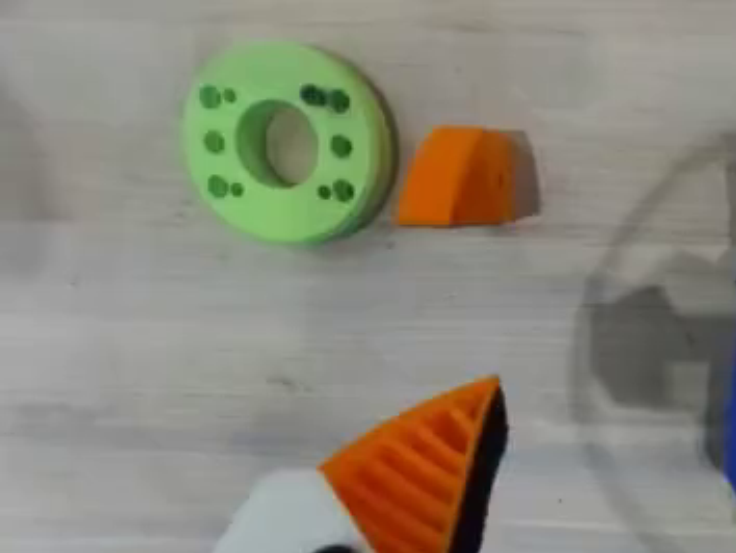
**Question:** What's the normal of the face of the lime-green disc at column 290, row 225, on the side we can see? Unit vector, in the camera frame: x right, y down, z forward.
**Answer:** [-0.42, 0.10, -0.90]

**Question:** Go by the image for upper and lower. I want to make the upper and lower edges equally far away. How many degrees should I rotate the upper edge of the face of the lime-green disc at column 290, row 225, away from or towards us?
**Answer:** turn it away from us by 3 deg

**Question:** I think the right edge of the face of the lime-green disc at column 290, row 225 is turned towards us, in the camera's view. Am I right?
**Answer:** yep

